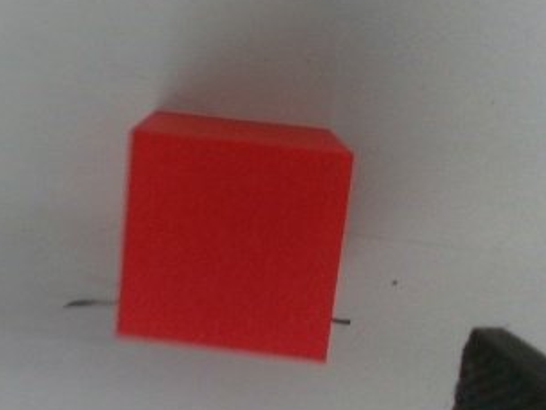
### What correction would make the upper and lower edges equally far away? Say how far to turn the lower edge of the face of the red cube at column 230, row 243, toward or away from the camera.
Turn it 16° toward the camera.

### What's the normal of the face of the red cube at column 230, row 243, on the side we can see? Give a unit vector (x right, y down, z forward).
x=0.01, y=0.22, z=-0.98

